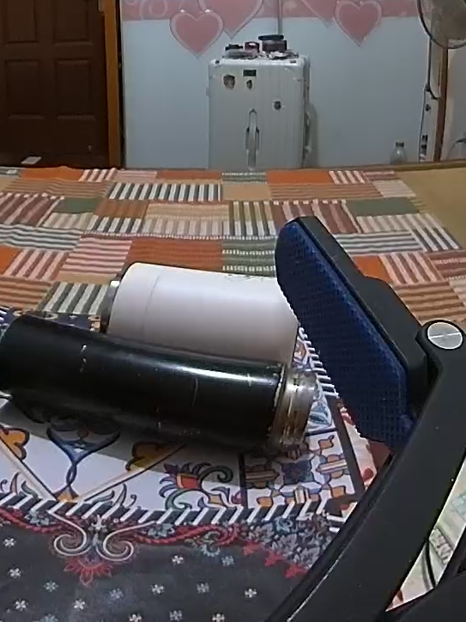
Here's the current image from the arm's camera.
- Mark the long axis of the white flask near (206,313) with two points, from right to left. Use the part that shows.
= (299,327) and (112,295)
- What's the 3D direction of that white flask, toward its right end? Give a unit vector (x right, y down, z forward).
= (0.97, 0.18, -0.15)
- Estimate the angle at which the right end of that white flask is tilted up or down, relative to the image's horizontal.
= down by 10 deg
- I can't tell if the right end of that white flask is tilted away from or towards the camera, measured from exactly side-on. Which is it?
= towards
